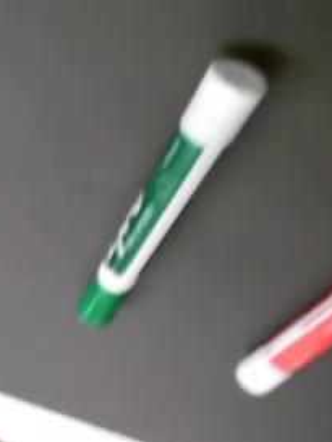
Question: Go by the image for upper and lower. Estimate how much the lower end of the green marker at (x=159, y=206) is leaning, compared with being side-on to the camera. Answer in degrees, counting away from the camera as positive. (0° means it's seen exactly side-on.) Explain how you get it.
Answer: Ends: lower (x=86, y=323); upper (x=247, y=63)
Axis, upper to lower (right, down, forward): x=-0.41, y=0.68, z=0.61
Result: 39

